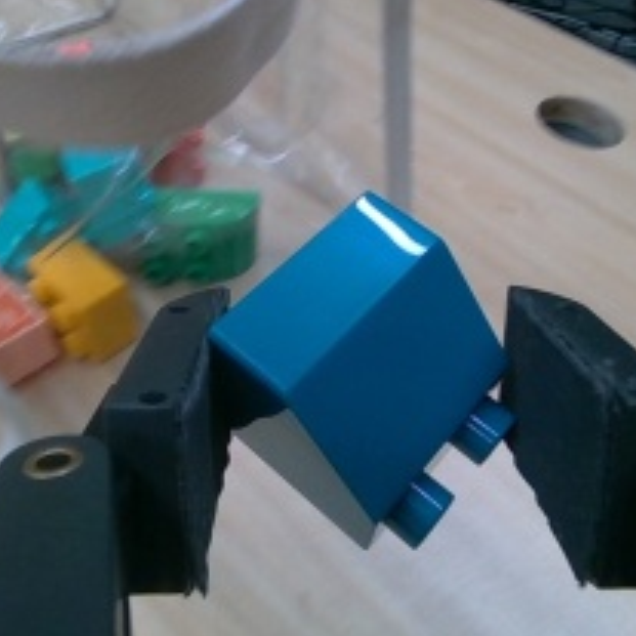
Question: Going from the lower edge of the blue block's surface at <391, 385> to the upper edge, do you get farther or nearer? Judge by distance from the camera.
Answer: nearer

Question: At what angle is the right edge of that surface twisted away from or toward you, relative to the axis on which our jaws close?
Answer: away by 31 degrees

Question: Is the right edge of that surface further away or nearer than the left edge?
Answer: further away

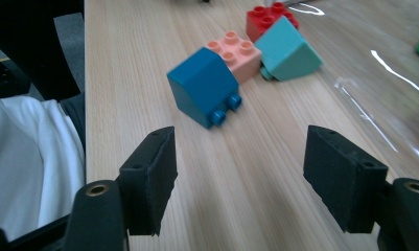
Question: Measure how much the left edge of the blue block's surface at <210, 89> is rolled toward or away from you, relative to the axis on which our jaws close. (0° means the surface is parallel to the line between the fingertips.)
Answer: toward by 25 degrees

